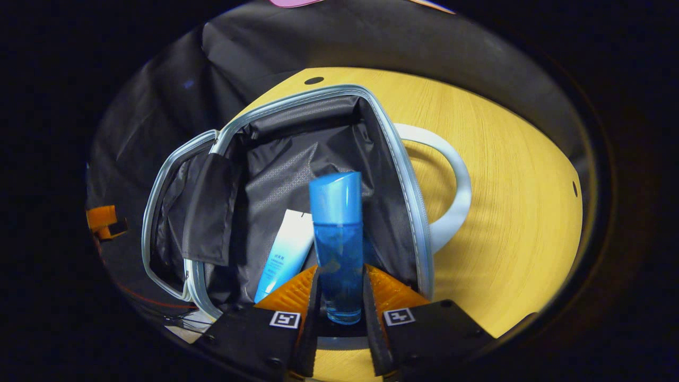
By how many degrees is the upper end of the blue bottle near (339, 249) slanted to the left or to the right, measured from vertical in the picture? To the left by 4°
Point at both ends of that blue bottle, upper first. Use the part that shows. (335, 172) and (345, 325)
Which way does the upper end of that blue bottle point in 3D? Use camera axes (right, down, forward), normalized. x=-0.05, y=-1.00, z=-0.05
